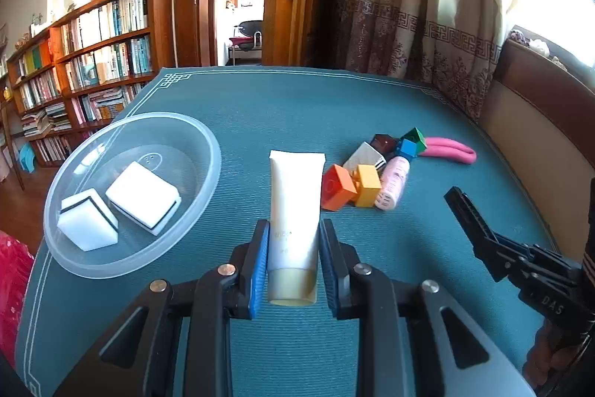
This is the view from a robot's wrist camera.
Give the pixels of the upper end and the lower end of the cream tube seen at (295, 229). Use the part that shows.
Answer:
(299, 151) and (290, 306)
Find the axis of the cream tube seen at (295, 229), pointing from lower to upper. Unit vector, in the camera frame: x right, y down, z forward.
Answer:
[0.05, -0.94, 0.33]
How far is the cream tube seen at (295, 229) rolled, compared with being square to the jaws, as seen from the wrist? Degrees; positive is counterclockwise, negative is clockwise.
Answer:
-4
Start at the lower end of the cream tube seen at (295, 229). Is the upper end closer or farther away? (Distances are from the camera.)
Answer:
Farther away.
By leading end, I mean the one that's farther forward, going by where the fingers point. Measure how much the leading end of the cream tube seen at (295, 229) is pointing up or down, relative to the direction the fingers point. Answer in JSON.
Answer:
{"direction": "up", "degrees": 48}
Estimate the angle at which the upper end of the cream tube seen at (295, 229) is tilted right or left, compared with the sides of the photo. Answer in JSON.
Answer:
{"direction": "right", "degrees": 3}
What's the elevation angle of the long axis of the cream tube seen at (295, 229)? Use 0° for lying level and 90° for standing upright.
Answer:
20 deg.
